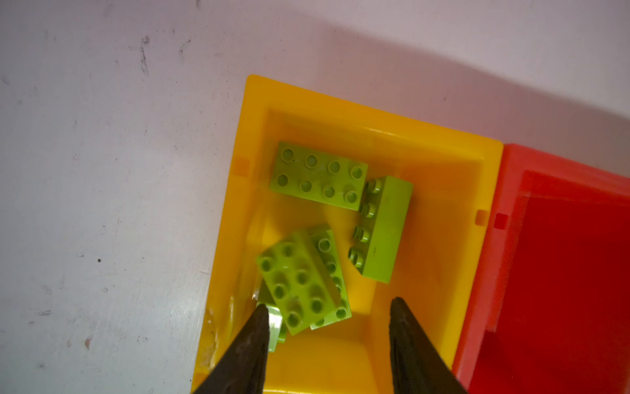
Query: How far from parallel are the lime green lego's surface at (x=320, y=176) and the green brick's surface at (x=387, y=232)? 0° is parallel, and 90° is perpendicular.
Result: 3 degrees
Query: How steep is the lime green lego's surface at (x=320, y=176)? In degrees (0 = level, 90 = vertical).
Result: 1 degree
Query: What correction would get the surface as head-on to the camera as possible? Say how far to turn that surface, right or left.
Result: turn it 8 degrees left
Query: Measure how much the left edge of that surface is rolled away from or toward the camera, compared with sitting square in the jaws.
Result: 6 degrees toward the camera
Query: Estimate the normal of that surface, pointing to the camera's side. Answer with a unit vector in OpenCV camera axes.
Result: (0.11, 0.12, -0.99)
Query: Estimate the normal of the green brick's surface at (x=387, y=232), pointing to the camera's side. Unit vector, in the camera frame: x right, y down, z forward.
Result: (0.11, 0.07, -0.99)
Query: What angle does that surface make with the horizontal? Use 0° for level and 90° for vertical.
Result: 2 degrees
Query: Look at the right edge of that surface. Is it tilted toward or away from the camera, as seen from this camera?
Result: away from the camera
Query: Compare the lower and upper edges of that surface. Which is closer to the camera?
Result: the upper edge
